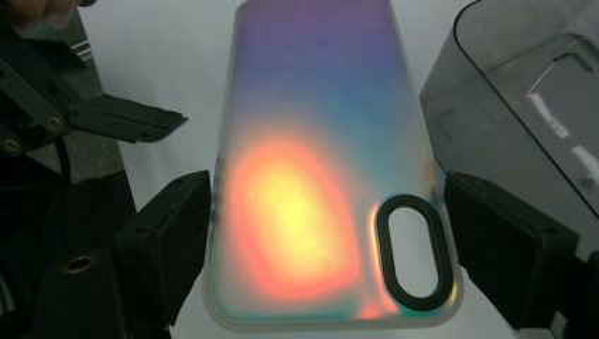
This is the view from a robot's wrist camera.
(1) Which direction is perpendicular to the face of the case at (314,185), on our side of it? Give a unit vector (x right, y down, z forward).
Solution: (-0.02, -0.49, -0.87)
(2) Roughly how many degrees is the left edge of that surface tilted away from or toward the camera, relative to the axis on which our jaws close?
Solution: away from the camera by 1°
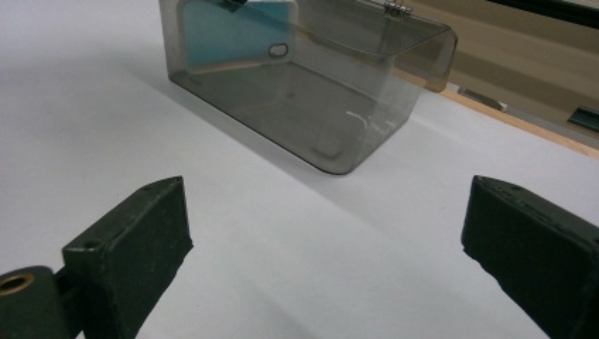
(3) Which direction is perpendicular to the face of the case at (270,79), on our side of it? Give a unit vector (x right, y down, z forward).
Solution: (-0.59, 0.45, -0.68)
